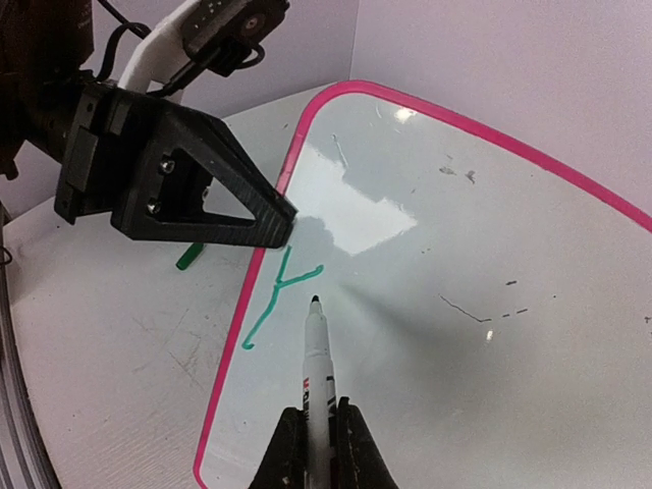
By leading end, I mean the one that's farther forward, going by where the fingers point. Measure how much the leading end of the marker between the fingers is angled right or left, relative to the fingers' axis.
2 deg left
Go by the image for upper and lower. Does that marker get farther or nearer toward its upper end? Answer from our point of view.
Farther
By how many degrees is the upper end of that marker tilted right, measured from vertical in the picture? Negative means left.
-3
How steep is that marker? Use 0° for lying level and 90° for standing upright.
29 deg
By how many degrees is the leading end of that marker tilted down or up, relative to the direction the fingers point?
4 deg down
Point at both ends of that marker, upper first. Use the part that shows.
(314, 295) and (324, 488)
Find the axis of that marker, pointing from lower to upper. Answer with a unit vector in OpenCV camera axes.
x=-0.05, y=-0.38, z=0.93
